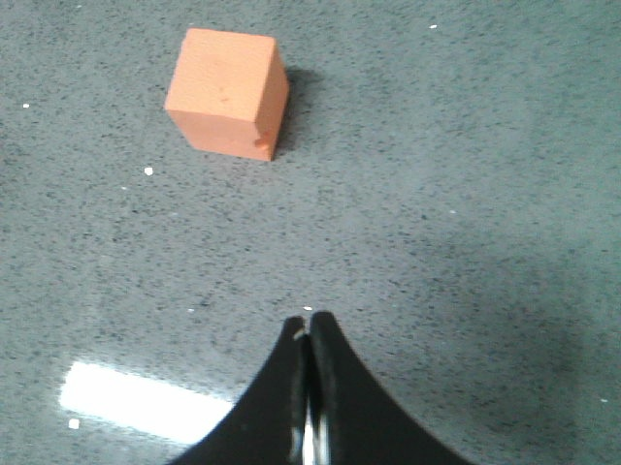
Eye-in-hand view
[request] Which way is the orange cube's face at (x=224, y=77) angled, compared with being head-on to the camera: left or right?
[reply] Left.
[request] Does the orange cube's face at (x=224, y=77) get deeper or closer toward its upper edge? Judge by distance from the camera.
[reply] Deeper.
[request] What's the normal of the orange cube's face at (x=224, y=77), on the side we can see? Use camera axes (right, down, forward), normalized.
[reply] x=-0.10, y=-0.26, z=-0.96
